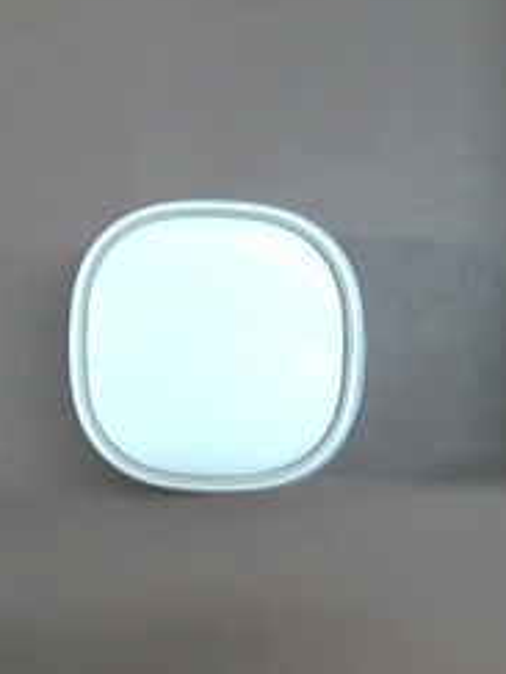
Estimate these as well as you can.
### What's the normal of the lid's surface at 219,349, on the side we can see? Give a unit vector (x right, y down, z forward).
[-0.05, -0.04, -1.00]

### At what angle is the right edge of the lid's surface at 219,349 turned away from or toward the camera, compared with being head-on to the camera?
4 degrees toward the camera.

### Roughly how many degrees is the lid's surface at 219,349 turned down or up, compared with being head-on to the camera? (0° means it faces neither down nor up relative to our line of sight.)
1 degree up.

